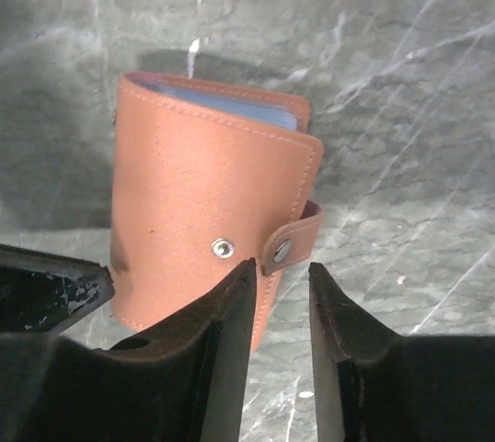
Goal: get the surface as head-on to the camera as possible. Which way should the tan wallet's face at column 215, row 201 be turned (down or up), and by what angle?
Turn it 22 degrees up.

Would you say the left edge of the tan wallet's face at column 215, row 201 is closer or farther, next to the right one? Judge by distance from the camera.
Farther.

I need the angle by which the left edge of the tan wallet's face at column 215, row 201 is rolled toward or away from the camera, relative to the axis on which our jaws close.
1 degree away.

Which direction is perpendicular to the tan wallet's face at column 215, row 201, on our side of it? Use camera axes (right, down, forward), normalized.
(-0.13, 0.41, -0.90)

